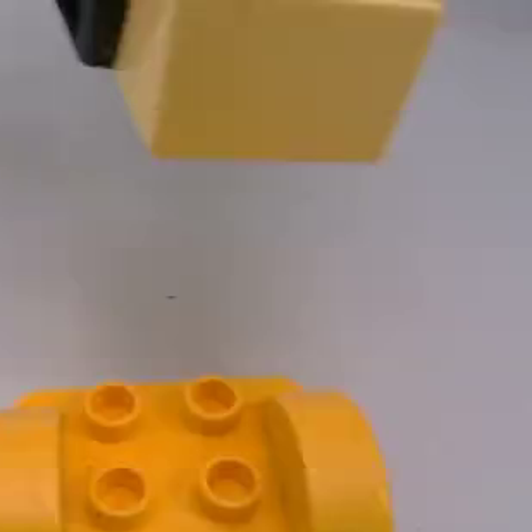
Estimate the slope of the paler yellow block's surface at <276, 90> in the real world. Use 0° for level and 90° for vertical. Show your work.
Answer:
Normal (right, down, forward): [0.23, 0.61, -0.76]
Up: [0.15, -0.78, -0.61]
Result: 89 degrees
